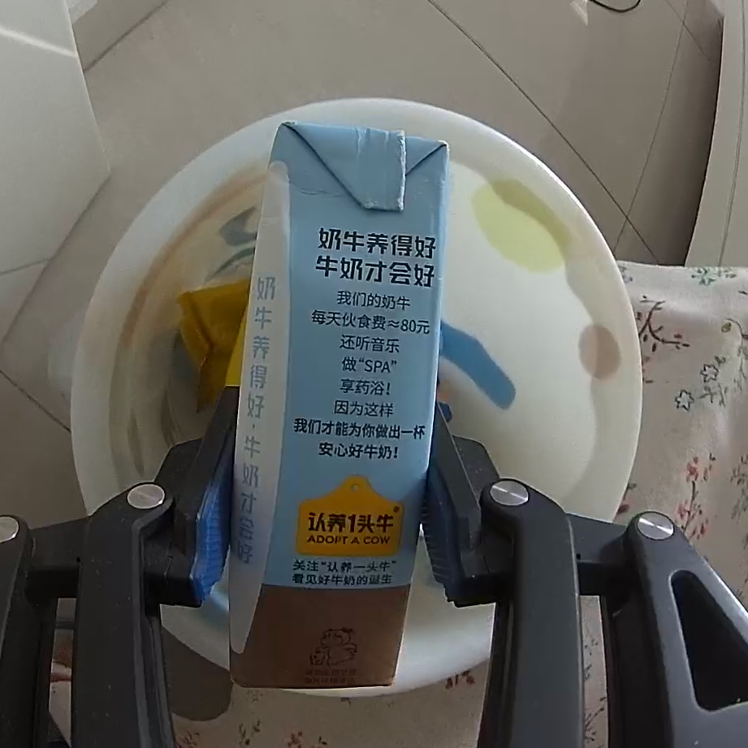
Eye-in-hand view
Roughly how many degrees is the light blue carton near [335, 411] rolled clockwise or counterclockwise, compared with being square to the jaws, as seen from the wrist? 5° CW
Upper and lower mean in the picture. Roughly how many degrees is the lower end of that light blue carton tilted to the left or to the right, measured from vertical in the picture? 5° left
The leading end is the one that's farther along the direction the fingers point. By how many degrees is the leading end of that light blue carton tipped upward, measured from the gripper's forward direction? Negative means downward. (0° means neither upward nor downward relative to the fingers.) 69
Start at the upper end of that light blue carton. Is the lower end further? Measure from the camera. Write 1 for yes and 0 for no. 1
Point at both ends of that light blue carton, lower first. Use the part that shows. [307, 692] and [360, 125]
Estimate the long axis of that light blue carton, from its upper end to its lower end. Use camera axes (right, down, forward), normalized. [-0.09, 0.99, 0.09]
